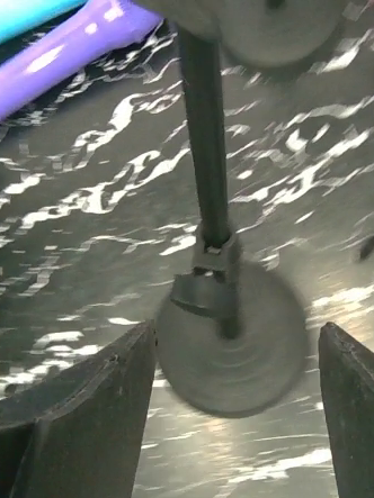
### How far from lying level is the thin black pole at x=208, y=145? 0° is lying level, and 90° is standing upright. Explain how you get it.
Ends: upper x=197, y=28; lower x=217, y=247
Axis, lower to upper (right, down, forward): (-0.11, -0.57, -0.82)
Up: (-0.27, -0.16, -0.95)
Result: 64 degrees

